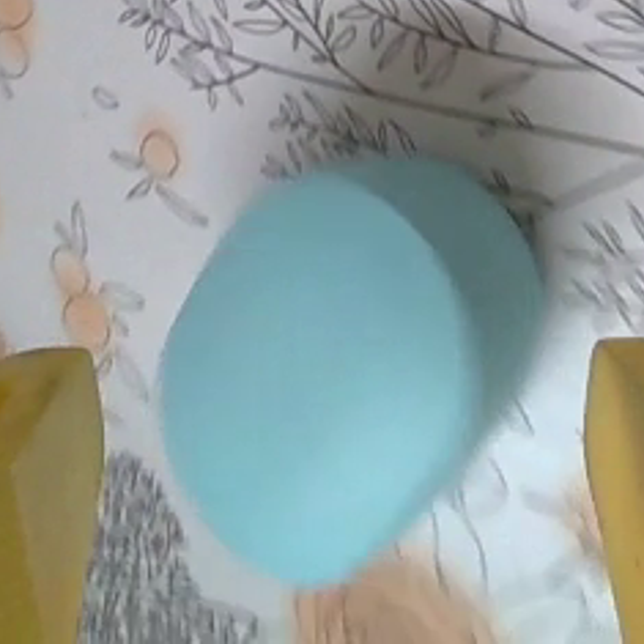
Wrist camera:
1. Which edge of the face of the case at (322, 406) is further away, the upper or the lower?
lower
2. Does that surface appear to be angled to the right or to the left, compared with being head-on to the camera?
left
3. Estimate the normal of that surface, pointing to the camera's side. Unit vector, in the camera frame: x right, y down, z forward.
x=-0.55, y=0.38, z=-0.75
